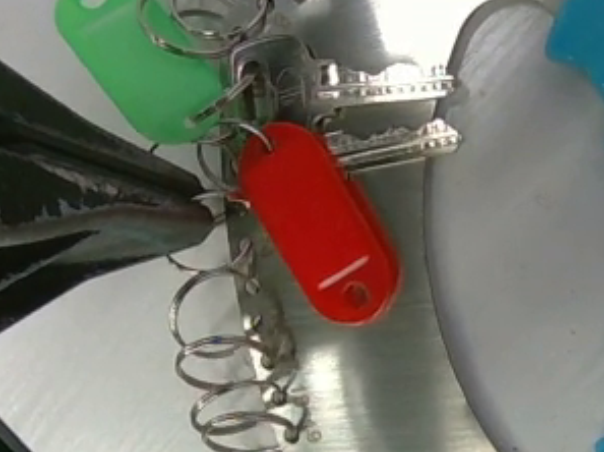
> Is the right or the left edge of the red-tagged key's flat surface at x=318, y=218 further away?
left
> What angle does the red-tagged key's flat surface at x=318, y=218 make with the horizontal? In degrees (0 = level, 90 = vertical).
5 degrees
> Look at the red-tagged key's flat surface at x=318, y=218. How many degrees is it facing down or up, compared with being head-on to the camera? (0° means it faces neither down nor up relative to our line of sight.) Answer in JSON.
{"direction": "up", "degrees": 3}
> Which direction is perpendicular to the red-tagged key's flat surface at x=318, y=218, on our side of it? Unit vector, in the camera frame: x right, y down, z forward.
x=-0.38, y=-0.05, z=-0.92
